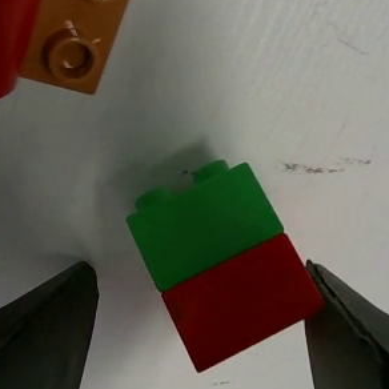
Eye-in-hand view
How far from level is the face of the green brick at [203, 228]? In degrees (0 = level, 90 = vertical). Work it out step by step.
Normal (right, down, forward): [-0.04, -0.18, -0.98]
Up: [0.35, 0.58, -0.73]
Result: 53 degrees
